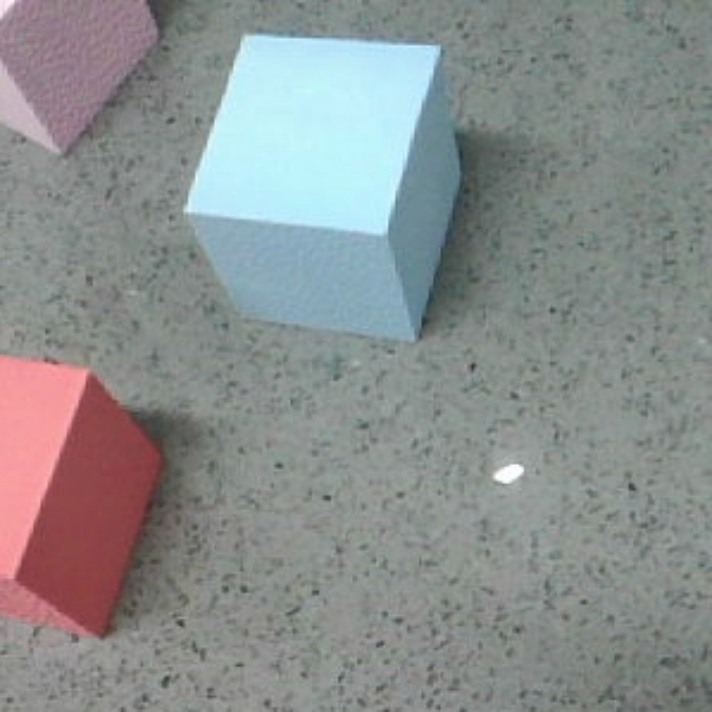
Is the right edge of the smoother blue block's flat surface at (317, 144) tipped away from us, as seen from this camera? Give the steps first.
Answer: Normal (right, down, forward): x=-0.18, y=-0.47, z=-0.87
Result: no
